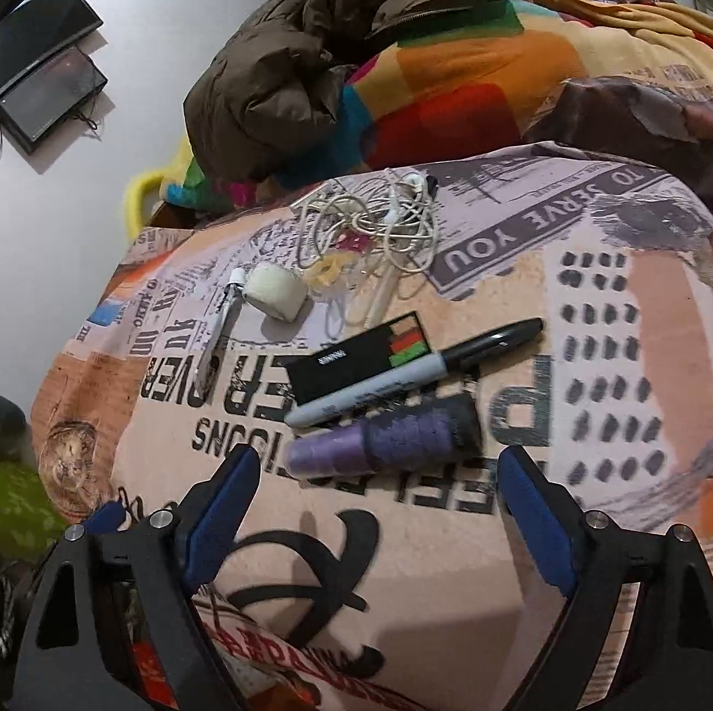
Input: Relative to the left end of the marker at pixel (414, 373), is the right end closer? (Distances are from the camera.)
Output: Yes.
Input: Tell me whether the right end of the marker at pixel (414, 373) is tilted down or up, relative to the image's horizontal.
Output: Up.
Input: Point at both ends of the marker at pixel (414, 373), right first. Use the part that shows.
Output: (543, 323) and (284, 421)
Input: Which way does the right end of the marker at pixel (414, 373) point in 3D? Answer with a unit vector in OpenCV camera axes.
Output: [0.89, -0.36, -0.29]
